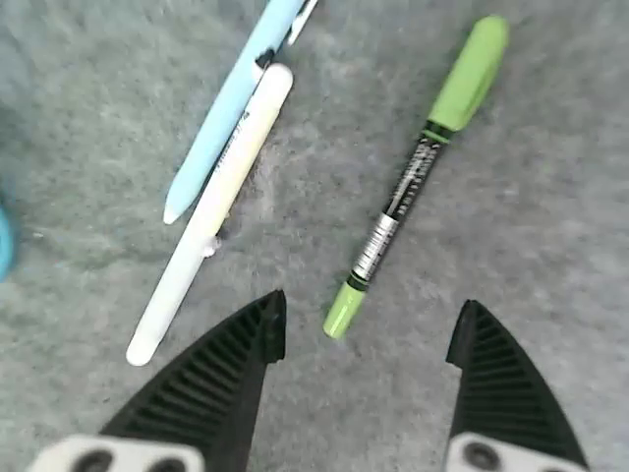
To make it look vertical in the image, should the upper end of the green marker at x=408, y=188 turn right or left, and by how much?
Turn it left by 29°
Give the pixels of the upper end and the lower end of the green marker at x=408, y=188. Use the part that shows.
x=502, y=18 and x=327, y=335
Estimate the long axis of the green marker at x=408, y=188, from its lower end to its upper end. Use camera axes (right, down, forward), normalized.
x=0.43, y=-0.85, z=-0.30
